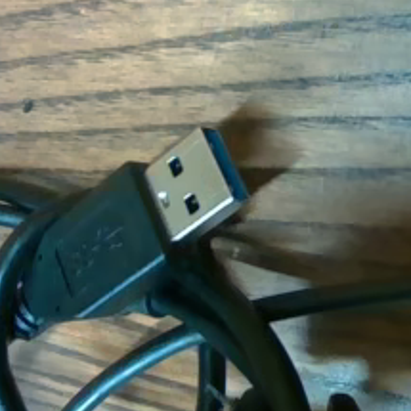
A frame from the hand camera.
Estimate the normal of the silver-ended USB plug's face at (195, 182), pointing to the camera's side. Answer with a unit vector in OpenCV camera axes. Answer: x=-0.45, y=-0.09, z=-0.89
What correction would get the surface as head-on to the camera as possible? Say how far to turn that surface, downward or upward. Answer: Turn it 8 deg downward
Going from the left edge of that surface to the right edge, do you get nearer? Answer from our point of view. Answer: Yep
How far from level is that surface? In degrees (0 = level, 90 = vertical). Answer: 24 deg
